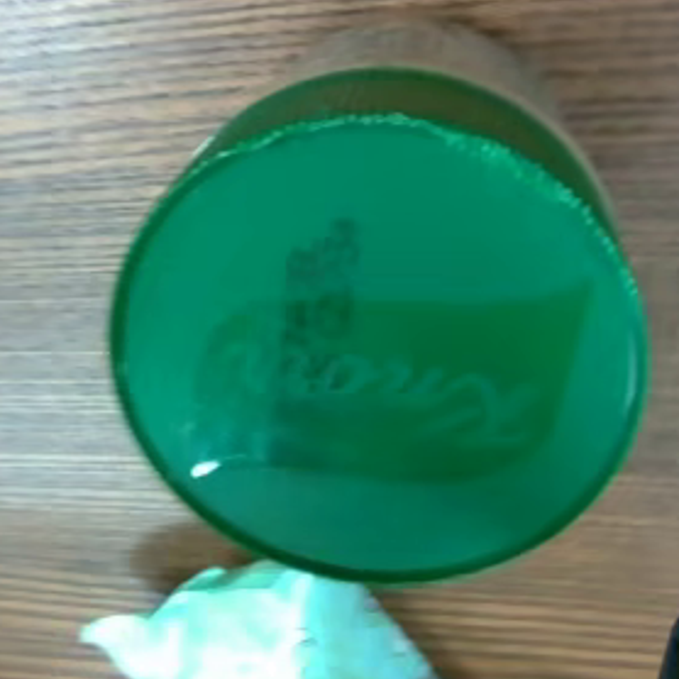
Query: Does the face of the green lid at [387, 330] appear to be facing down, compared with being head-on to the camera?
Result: yes
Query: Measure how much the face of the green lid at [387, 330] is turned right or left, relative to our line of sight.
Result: 4° left
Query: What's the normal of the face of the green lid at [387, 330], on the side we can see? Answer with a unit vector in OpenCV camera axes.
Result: (-0.11, 0.43, -0.89)
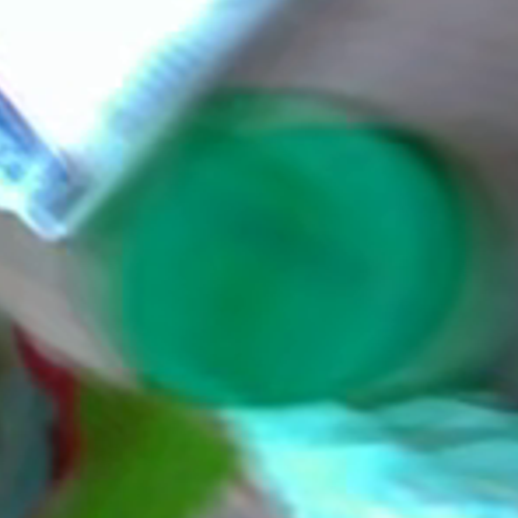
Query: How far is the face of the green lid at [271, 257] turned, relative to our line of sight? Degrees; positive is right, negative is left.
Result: -18
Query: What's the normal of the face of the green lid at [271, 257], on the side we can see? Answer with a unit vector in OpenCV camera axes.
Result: (-0.32, 0.03, -0.95)
